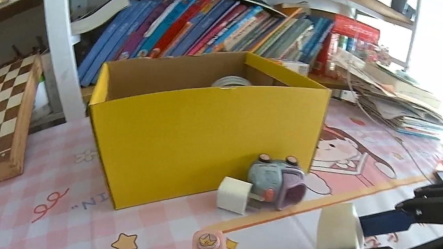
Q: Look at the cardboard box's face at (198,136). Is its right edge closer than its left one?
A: No.
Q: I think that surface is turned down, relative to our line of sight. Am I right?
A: Yes.
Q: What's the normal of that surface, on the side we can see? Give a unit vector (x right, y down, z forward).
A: [0.33, 0.42, -0.84]
